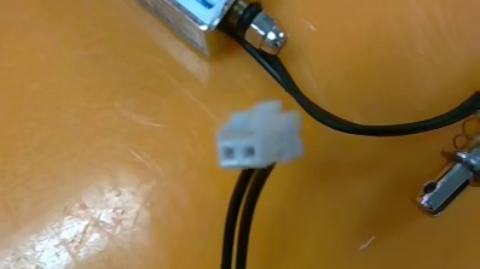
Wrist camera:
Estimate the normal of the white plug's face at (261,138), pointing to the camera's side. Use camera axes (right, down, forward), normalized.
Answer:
(0.05, -0.17, -0.98)
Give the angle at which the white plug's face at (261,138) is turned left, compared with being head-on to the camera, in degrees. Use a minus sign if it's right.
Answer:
-5
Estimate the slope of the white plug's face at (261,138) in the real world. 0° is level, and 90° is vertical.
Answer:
1°
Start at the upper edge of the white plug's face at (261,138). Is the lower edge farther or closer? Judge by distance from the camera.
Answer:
closer
